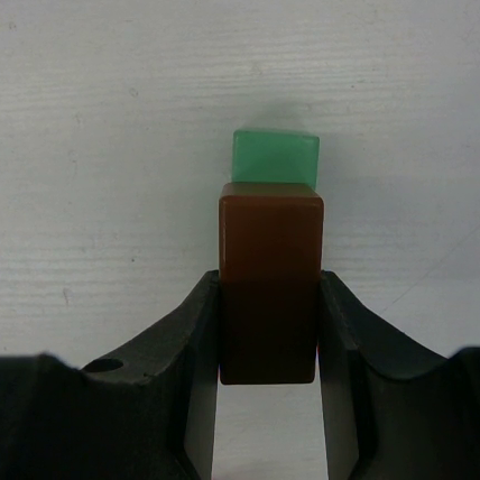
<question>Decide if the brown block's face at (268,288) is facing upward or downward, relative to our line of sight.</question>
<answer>Down</answer>
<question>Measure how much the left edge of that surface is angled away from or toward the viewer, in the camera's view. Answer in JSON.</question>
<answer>{"direction": "toward", "degrees": 5}</answer>
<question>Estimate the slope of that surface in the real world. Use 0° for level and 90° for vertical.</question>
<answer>7 deg</answer>
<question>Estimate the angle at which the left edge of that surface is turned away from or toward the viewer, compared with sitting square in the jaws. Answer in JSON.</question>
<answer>{"direction": "toward", "degrees": 6}</answer>
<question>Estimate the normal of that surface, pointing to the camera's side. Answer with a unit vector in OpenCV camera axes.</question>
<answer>x=0.03, y=0.18, z=-0.98</answer>
